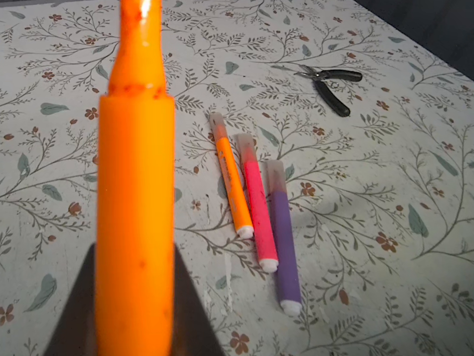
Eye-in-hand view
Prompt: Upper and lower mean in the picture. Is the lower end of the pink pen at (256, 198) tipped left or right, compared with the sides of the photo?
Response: right

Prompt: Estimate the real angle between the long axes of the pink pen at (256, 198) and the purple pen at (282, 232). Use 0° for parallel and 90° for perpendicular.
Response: 7°

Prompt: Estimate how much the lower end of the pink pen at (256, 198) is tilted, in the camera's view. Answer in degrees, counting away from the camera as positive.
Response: -33

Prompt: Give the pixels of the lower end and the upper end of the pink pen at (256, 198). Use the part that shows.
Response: (271, 272) and (243, 133)

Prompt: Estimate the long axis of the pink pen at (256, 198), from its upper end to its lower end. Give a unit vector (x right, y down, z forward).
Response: x=0.11, y=0.81, z=-0.57

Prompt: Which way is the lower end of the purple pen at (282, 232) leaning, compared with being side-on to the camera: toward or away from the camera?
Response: toward

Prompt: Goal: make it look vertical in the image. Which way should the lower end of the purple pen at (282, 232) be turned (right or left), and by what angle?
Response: turn it left by 7°

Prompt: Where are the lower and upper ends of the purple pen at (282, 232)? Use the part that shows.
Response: (293, 315) and (273, 160)

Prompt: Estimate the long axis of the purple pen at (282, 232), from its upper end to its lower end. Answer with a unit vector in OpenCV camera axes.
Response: x=-0.01, y=0.80, z=-0.60

